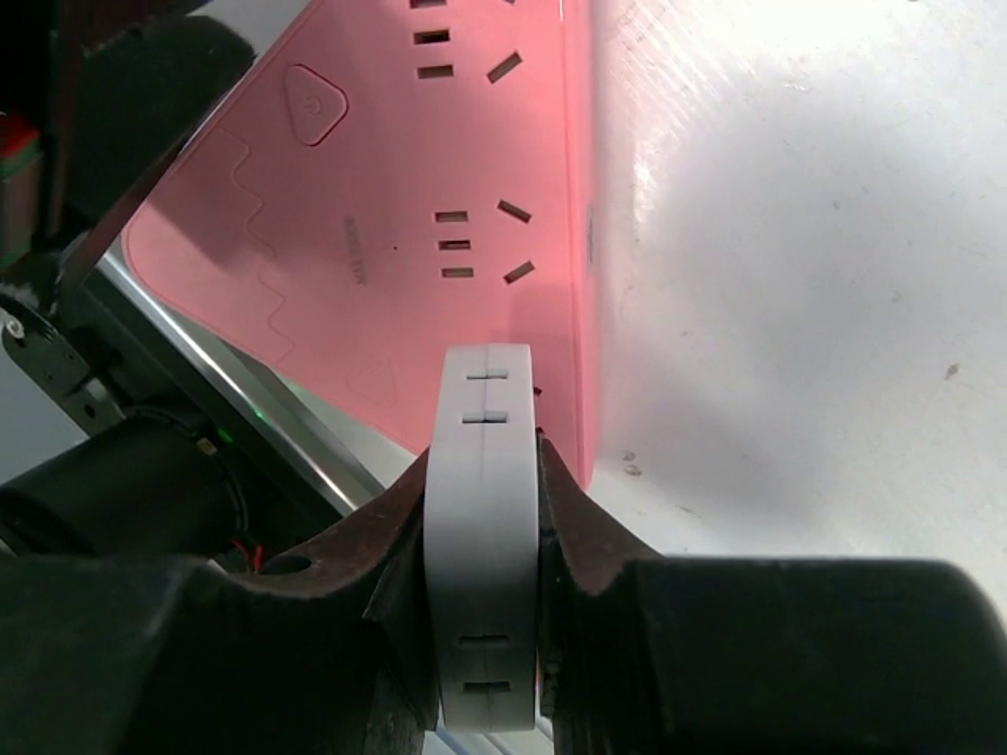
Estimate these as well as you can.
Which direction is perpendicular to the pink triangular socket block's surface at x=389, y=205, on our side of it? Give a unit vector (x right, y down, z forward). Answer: x=-0.19, y=0.43, z=-0.88
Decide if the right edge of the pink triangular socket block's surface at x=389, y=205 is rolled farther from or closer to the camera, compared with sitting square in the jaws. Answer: Closer
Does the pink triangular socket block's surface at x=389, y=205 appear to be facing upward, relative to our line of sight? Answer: No
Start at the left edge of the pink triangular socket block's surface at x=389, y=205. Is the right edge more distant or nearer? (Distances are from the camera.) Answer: Nearer
